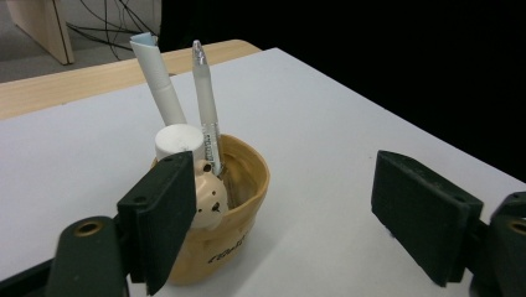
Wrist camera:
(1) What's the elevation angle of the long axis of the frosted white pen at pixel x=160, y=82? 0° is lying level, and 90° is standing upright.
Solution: 58 degrees.
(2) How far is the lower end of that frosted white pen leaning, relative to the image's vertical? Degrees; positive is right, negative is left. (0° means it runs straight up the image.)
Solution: 22
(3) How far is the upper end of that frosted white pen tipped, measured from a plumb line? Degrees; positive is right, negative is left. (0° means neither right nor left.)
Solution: -23
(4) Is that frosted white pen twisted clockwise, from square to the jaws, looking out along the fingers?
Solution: No.
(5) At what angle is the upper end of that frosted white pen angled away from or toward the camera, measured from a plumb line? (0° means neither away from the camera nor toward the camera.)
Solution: 25 degrees away.
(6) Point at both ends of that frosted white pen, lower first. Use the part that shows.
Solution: x=177, y=126 and x=140, y=34
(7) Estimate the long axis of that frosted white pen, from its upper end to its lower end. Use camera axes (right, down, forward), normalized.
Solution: (0.24, 0.88, 0.41)
